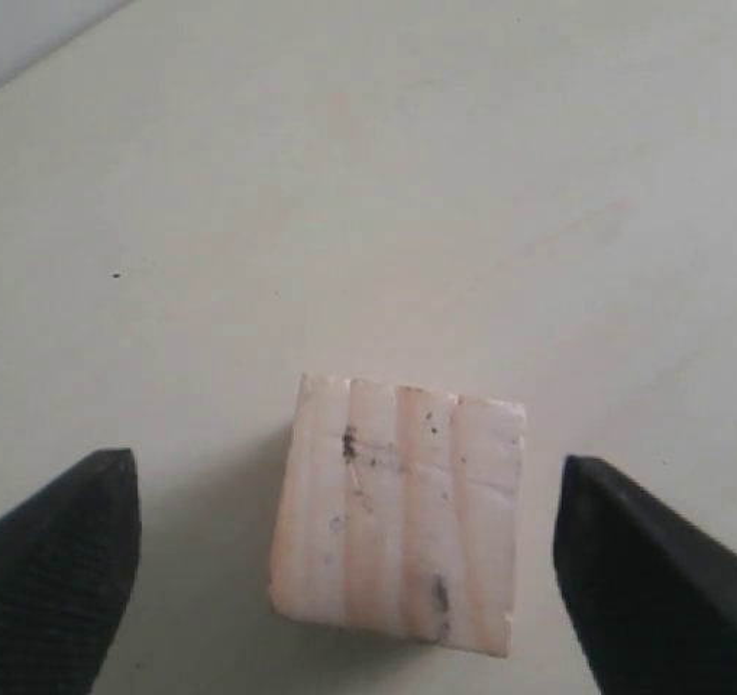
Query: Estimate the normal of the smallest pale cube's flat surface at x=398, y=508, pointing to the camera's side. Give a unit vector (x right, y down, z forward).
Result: [0.00, -0.24, -0.97]
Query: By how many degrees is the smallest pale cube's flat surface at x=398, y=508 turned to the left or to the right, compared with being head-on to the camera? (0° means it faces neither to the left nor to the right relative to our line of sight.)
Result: Right by 2°.
